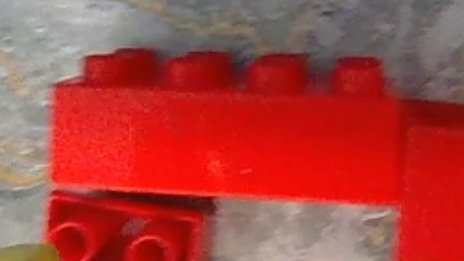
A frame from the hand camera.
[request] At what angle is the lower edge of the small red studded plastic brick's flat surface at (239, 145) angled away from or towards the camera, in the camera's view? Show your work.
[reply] Normal (right, down, forward): [-0.17, 0.19, -0.97]
Result: Away by 12°.
